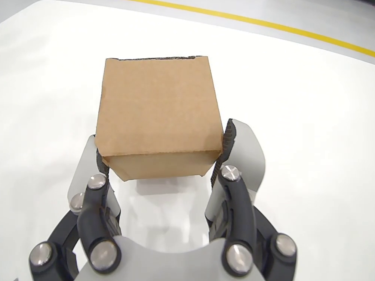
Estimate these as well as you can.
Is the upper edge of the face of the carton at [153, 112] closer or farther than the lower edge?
Farther
